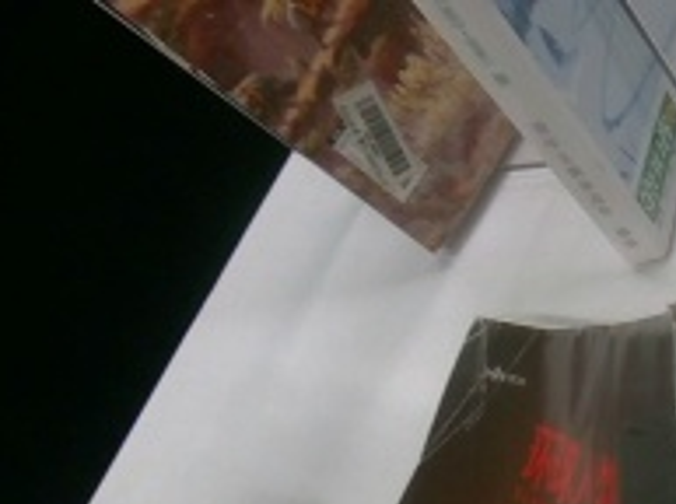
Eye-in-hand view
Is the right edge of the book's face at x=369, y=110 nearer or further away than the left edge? further away
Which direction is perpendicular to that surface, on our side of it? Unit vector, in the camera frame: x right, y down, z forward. x=0.25, y=0.05, z=-0.97
